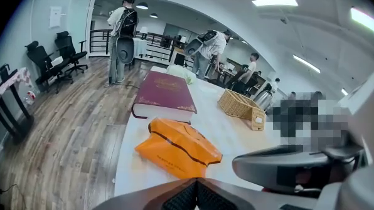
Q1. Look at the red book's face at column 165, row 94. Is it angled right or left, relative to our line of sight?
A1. right

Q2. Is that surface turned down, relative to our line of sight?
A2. nope

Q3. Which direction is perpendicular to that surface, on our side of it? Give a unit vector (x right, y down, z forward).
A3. x=0.33, y=-0.80, z=-0.51

